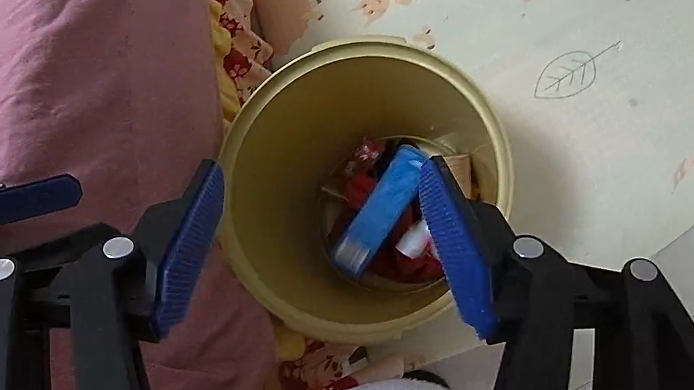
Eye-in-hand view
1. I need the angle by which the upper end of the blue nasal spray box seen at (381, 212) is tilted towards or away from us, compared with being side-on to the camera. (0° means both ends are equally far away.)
Towards us by 8°.
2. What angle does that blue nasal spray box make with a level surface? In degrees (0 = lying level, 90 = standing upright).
4°.
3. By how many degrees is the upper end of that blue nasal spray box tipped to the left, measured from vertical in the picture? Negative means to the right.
-32
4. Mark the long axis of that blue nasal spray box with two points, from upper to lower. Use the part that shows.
(419, 150) and (342, 272)
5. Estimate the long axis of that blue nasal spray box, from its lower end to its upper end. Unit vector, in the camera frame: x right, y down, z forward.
x=0.52, y=-0.85, z=-0.14
